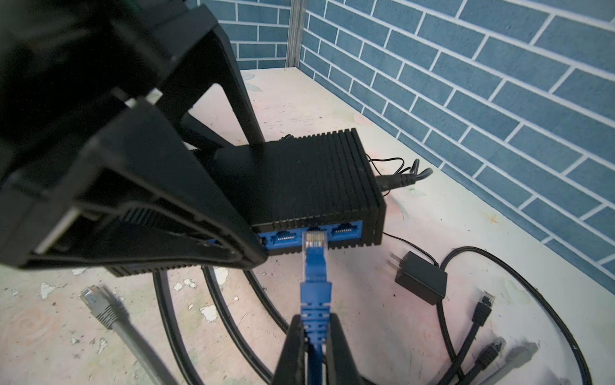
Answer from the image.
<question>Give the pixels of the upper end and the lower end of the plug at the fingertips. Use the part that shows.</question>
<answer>(315, 230) and (315, 384)</answer>
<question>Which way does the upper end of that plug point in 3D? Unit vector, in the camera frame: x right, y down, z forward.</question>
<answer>(0.02, -0.84, 0.55)</answer>
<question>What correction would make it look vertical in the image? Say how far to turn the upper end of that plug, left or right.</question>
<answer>0 degrees</answer>
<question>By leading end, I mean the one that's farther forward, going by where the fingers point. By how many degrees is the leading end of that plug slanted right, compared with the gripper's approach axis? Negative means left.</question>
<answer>1</answer>
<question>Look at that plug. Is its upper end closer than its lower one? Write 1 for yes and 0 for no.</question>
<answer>0</answer>
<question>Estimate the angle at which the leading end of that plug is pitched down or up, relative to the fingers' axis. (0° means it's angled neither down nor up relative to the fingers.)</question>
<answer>32 degrees up</answer>
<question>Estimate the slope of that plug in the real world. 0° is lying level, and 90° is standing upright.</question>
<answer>12 degrees</answer>
